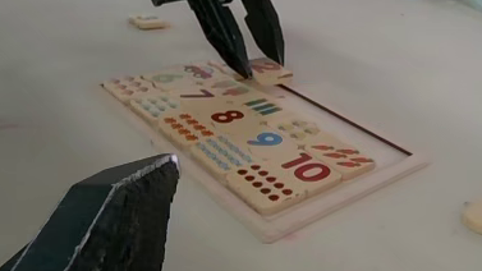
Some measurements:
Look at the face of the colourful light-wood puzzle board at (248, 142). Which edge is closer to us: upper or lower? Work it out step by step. Normal (right, down, forward): [0.04, -0.87, -0.48]
Result: the lower edge
